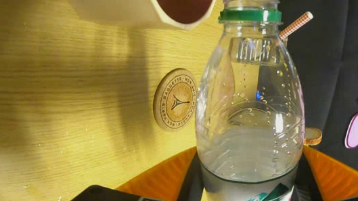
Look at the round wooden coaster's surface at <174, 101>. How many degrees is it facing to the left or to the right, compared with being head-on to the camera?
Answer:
50° to the right
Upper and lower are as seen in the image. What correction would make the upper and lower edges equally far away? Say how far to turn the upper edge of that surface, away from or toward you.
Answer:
turn it 10° away from me
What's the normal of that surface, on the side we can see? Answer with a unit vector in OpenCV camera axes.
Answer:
[0.77, 0.11, -0.62]
